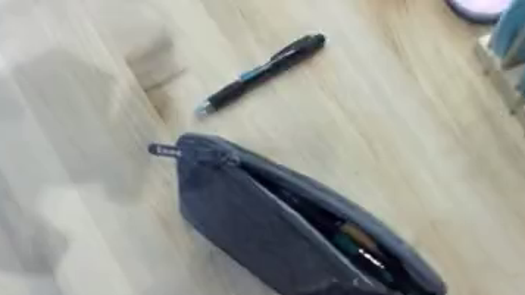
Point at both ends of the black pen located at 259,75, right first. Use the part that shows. 323,36 and 196,114
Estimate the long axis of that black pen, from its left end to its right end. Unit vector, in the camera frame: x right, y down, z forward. x=0.81, y=-0.53, z=0.24
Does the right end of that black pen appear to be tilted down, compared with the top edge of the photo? no
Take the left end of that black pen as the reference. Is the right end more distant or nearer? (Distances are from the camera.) more distant
